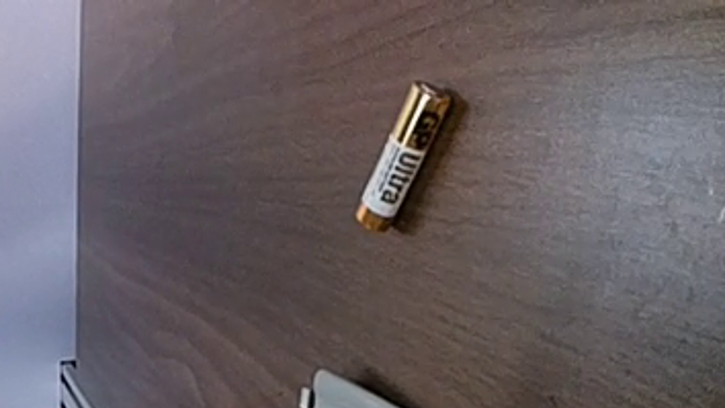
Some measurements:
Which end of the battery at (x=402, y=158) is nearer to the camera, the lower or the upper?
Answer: Upper
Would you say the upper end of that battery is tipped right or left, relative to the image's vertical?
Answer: Right
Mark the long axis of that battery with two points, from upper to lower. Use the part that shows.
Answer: (x=436, y=87) and (x=367, y=228)
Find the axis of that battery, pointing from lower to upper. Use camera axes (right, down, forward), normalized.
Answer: (0.40, -0.81, -0.42)
